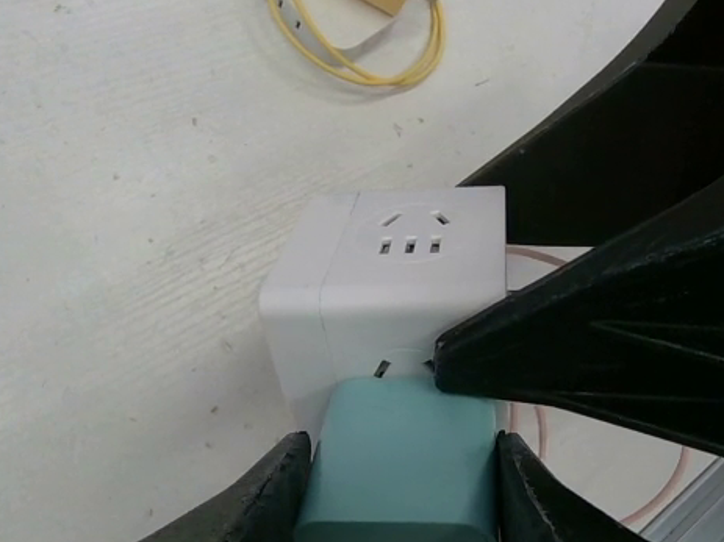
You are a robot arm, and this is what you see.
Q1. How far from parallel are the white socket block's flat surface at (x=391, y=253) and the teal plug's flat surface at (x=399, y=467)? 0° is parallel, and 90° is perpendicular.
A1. 4 degrees

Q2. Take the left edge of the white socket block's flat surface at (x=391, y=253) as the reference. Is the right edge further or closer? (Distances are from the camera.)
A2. closer

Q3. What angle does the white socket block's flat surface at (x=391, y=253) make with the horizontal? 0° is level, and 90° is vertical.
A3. 51 degrees

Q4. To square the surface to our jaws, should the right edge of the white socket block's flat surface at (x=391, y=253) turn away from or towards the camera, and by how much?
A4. turn it away from the camera by 6 degrees

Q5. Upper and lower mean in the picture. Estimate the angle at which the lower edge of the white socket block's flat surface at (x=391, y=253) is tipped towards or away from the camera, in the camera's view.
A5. towards by 58 degrees

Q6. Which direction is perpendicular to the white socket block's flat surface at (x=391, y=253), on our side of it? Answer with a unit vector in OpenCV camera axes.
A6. [-0.17, -0.82, -0.54]

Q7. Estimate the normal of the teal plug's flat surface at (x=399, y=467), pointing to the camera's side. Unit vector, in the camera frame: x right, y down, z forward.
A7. [-0.12, -0.85, -0.52]

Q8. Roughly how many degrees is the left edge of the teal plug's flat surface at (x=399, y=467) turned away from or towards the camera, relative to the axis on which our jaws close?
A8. away by 4 degrees

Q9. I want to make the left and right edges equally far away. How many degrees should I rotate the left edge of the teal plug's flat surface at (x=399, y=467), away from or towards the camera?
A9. turn it towards the camera by 7 degrees

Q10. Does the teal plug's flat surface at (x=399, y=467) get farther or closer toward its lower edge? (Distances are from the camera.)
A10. closer

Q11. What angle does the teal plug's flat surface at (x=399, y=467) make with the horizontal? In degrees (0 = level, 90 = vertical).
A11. 51 degrees

